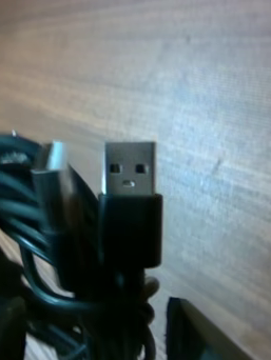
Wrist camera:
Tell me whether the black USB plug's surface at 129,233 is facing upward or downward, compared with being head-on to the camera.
down
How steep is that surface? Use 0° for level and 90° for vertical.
49°
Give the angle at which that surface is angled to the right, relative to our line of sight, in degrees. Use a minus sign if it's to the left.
-1
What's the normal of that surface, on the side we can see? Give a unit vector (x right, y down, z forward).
x=0.00, y=0.29, z=-0.96
